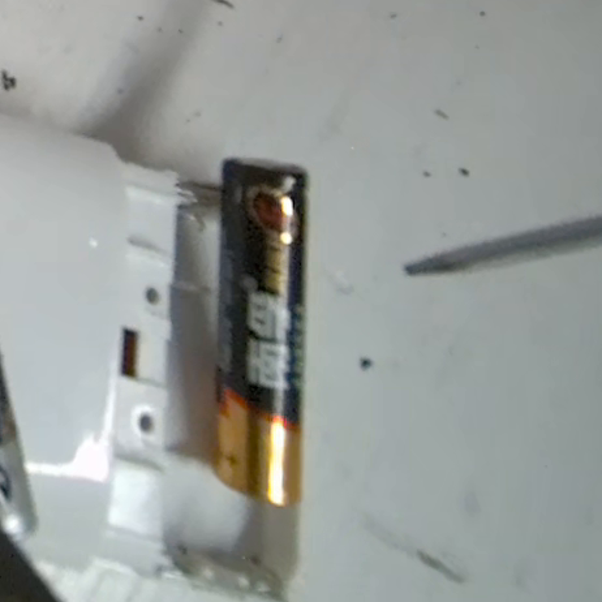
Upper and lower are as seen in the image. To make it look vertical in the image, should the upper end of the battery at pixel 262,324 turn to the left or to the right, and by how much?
Turn it 2 degrees to the left.
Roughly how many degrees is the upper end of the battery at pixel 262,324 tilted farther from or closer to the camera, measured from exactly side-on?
2 degrees farther from the camera.
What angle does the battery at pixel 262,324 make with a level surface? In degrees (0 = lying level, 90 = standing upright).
3 degrees.
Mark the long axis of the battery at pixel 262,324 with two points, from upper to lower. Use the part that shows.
268,162 and 255,499
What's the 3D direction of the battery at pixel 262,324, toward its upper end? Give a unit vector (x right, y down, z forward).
x=0.12, y=-0.99, z=0.06
